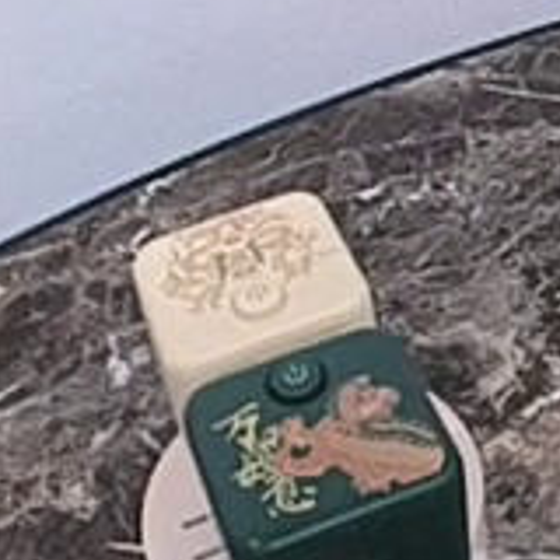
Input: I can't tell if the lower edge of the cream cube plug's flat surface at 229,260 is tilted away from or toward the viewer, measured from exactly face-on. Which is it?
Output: Toward.
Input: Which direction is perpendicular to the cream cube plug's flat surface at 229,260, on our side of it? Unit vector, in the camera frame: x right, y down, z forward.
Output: [-0.16, -0.75, -0.64]
